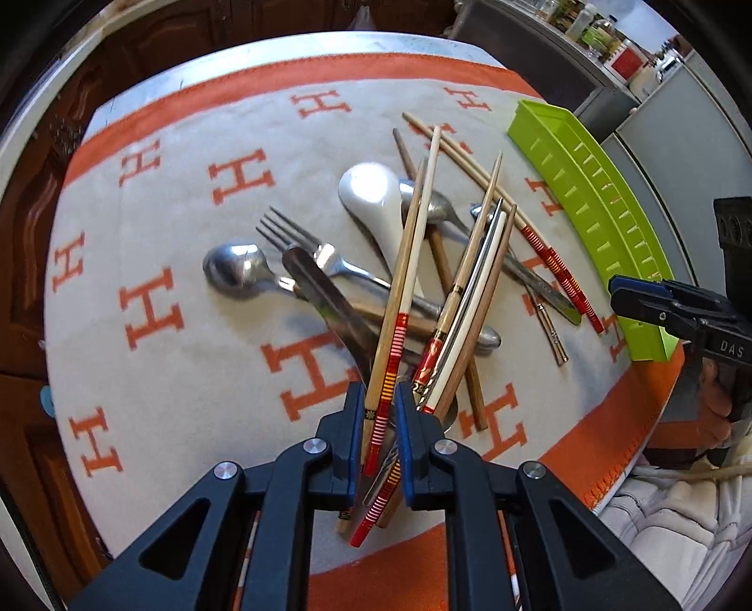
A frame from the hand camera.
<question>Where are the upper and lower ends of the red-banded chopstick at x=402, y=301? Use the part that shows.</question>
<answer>x=434, y=126 and x=363, y=475</answer>
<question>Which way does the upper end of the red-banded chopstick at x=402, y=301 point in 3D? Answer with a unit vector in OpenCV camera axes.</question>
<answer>x=0.21, y=-0.95, z=0.24</answer>
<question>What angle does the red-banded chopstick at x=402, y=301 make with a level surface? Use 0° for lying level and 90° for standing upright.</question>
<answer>4°.</answer>
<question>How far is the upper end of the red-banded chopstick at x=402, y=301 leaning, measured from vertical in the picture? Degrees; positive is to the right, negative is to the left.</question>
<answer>11</answer>
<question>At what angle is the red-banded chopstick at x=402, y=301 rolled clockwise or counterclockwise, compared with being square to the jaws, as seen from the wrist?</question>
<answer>Clockwise by 14°.</answer>
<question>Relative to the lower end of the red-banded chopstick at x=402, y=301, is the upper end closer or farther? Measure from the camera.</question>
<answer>Farther.</answer>
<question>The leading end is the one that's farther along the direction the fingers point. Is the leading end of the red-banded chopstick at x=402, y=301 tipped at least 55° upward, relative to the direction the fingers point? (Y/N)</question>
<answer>Y</answer>
